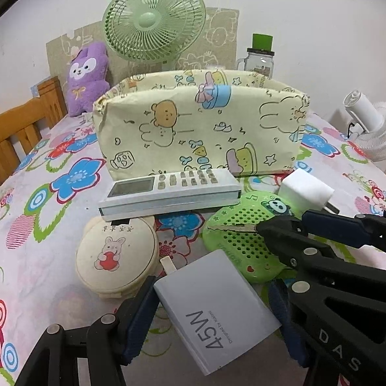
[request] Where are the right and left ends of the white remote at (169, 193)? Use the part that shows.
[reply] (240, 185) and (98, 204)
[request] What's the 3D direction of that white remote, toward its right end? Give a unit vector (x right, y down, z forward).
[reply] [0.99, -0.11, 0.08]
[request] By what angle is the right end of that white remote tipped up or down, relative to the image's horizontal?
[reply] 7° up
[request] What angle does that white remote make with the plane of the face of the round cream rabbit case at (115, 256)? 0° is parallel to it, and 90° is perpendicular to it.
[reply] 1°
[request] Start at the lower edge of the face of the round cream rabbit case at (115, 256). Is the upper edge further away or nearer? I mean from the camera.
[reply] Further away
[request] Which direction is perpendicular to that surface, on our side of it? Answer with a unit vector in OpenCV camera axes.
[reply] [-0.05, -0.75, -0.66]
